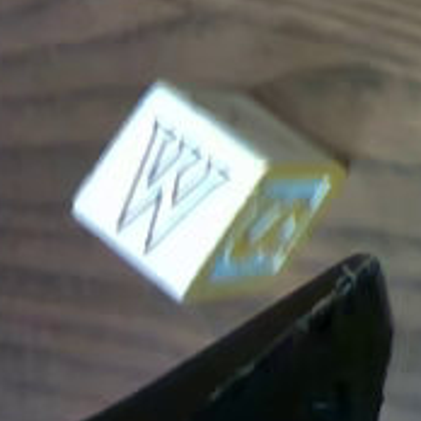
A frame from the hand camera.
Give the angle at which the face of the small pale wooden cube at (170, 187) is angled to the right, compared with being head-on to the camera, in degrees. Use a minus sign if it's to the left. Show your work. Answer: Normal (right, down, forward): [-0.61, -0.03, -0.79]
Result: -40
